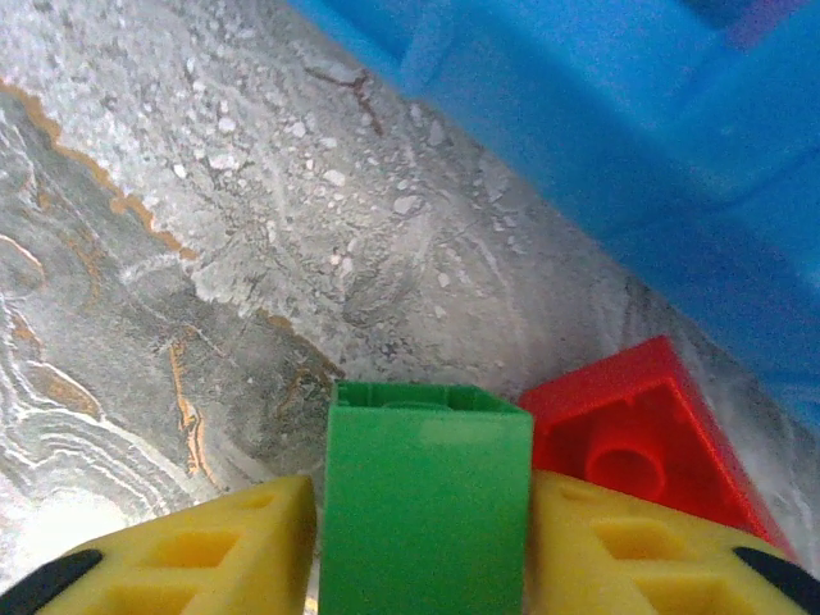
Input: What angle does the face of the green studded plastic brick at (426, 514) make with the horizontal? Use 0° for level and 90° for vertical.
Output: 3 deg
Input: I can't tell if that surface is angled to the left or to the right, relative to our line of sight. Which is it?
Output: right
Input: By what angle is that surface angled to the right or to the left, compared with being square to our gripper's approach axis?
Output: right by 8 deg
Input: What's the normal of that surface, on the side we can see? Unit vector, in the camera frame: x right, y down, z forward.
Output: (0.12, 0.03, -0.99)
